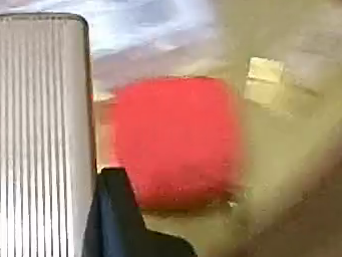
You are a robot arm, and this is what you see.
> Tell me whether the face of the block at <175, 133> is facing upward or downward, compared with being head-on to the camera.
up
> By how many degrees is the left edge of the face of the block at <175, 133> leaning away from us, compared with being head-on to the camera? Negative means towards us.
-3
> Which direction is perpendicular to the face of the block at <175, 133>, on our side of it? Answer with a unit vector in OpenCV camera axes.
(0.04, -0.23, -0.97)
